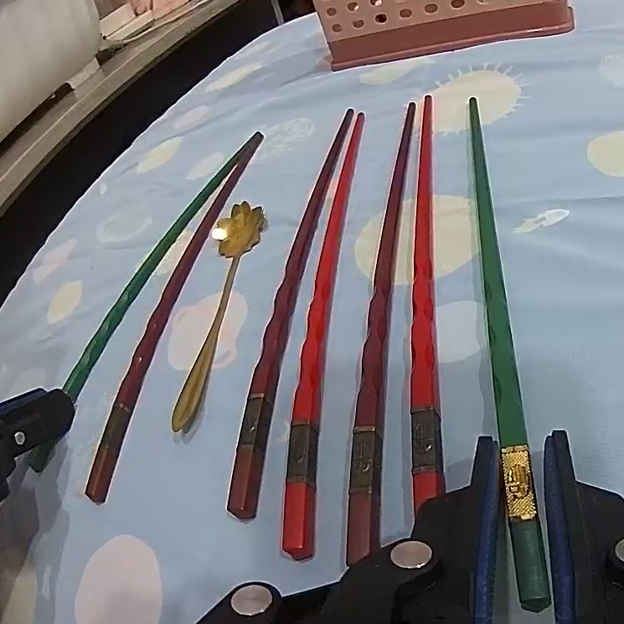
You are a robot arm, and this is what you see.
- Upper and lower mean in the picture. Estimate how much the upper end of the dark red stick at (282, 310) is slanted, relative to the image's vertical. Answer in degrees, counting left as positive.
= -15
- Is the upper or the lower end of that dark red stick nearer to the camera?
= Lower
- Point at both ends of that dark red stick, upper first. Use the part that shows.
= (351, 109) and (239, 518)
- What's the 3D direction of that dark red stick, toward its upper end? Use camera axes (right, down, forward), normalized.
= x=0.17, y=-0.74, z=0.65
